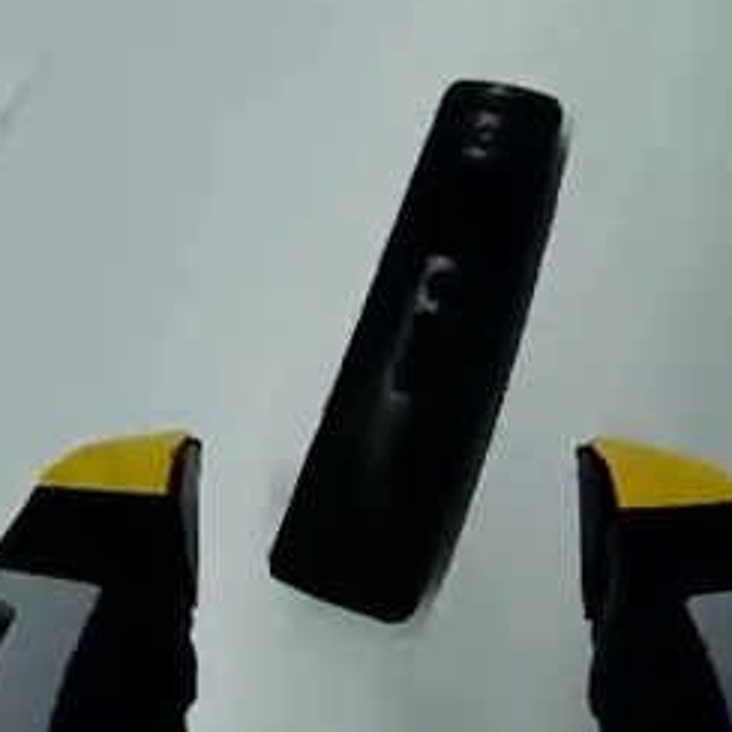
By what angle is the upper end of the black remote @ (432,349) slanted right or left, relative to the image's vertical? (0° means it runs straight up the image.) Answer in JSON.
{"direction": "right", "degrees": 18}

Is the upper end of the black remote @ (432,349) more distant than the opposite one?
yes

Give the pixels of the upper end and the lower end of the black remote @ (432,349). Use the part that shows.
(510,85) and (341,606)

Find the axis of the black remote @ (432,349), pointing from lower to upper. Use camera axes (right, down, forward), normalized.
x=0.33, y=-0.94, z=0.13

